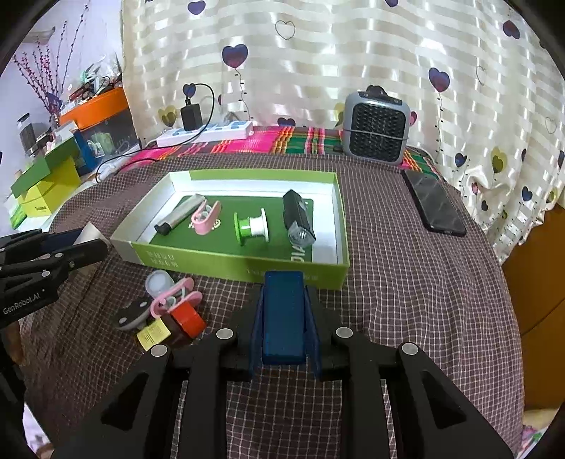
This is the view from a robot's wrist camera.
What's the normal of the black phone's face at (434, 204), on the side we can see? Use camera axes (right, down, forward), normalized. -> [-0.04, -0.72, -0.69]
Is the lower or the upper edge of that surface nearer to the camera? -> lower
